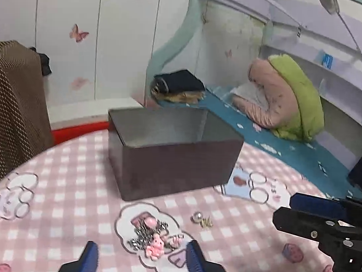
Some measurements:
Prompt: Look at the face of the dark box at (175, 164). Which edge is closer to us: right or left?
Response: the left edge

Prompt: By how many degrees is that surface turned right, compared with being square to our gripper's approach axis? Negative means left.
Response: 20

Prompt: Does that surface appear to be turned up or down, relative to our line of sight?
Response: down

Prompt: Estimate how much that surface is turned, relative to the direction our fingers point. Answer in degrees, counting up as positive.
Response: -30

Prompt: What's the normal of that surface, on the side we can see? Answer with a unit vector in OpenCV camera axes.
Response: (0.43, 0.48, -0.76)

